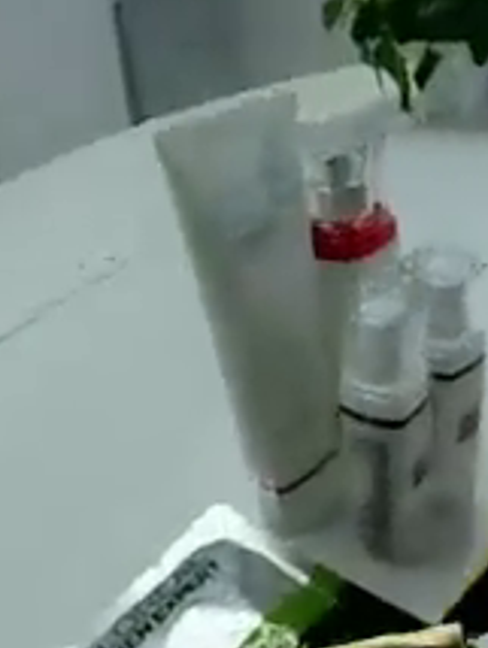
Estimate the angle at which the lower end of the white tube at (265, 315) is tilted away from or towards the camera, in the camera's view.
30 degrees away from the camera.
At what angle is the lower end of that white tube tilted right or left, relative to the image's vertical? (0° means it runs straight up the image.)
13 degrees right.
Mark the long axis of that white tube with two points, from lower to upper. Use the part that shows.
(314, 528) and (220, 104)
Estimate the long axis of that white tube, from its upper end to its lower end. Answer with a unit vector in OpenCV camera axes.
(0.22, 0.87, 0.45)
